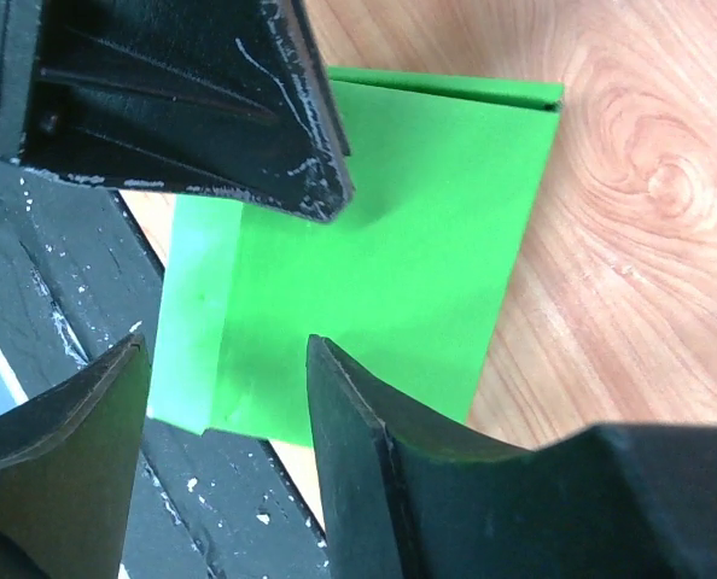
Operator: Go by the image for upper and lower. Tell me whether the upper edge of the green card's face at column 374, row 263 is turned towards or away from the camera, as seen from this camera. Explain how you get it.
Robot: Normal (right, down, forward): x=0.04, y=0.20, z=-0.98
Result: towards the camera
